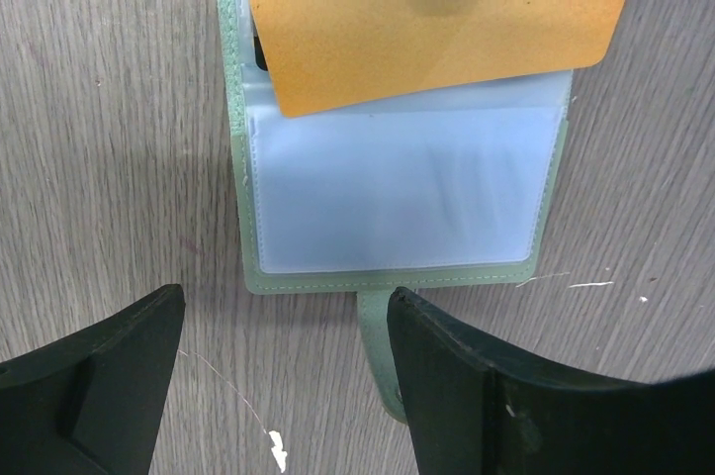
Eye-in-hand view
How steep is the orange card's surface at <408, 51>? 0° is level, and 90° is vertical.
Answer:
12°
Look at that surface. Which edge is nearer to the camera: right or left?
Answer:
left
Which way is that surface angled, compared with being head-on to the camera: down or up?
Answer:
down
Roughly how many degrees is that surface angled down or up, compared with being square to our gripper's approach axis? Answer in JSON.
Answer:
{"direction": "up", "degrees": 12}
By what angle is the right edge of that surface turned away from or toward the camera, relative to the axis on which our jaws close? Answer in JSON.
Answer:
{"direction": "away", "degrees": 2}
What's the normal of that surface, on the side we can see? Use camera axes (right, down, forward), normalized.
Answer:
x=0.16, y=0.60, z=-0.78
